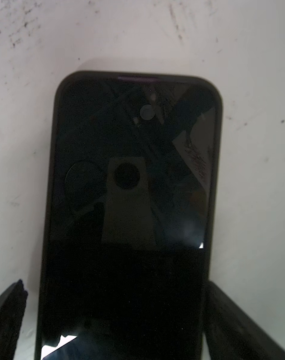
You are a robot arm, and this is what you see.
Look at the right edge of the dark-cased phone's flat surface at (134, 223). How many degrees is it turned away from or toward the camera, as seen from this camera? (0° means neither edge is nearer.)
away by 3 degrees
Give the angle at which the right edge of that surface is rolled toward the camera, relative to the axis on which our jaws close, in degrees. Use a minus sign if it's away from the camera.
4
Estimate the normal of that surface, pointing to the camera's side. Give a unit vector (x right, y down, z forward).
[0.09, 0.02, -1.00]
